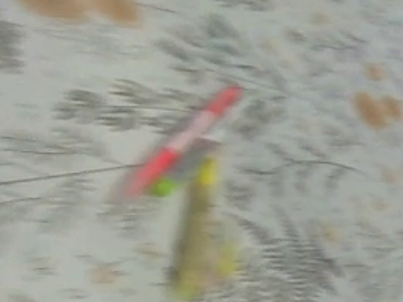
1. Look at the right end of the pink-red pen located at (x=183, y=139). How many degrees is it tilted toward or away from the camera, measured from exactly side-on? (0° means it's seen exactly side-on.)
49 deg away.
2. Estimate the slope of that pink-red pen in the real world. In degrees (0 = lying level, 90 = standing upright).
2 deg.
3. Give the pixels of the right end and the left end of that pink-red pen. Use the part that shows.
(x=238, y=87) and (x=126, y=195)
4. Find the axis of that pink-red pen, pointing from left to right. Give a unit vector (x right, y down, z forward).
(0.43, -0.50, 0.75)
